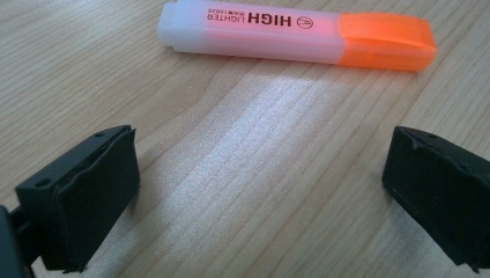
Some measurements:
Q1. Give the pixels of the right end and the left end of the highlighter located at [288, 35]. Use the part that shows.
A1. [438, 46] and [157, 27]

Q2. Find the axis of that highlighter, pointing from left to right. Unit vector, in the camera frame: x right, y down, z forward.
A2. x=1.00, y=0.07, z=0.00

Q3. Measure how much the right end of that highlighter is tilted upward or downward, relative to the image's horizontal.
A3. 4° down

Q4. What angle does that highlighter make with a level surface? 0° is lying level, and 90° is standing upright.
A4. 0°

